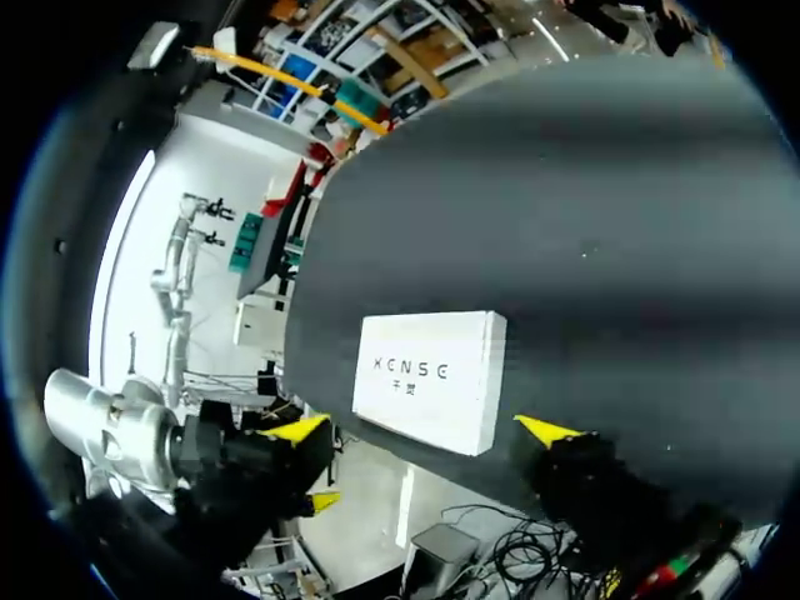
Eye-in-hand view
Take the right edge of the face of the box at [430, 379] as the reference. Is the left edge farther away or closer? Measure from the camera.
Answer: Farther away.
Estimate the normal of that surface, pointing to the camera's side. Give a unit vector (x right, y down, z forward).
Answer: x=-0.72, y=-0.24, z=-0.65
